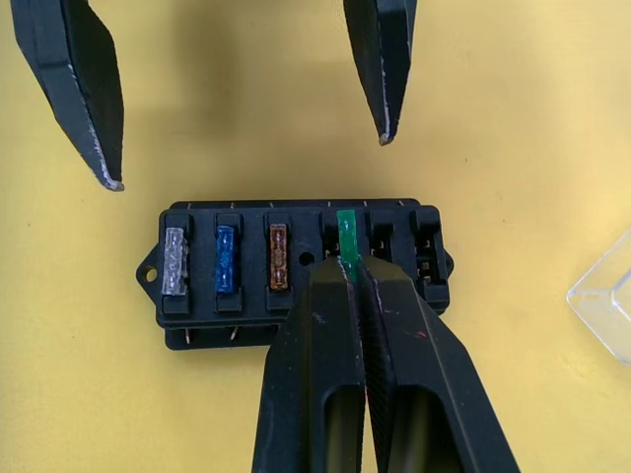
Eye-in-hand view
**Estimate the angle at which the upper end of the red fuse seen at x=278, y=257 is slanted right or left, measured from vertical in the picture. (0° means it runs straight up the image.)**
0°

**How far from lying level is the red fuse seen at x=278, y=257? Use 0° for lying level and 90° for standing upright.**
2°

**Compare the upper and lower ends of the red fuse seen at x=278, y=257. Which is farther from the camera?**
Upper

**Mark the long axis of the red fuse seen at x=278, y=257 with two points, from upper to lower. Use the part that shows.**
x=278, y=224 and x=278, y=291

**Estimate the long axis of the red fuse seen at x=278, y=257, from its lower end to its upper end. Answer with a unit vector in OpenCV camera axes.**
[-0.02, -0.98, 0.20]

